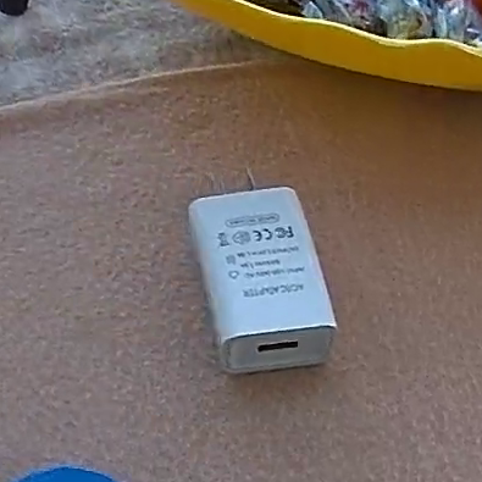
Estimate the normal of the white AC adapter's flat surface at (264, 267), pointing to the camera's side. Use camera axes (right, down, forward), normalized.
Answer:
[0.02, -0.56, -0.82]
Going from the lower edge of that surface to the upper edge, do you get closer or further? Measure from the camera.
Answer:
further
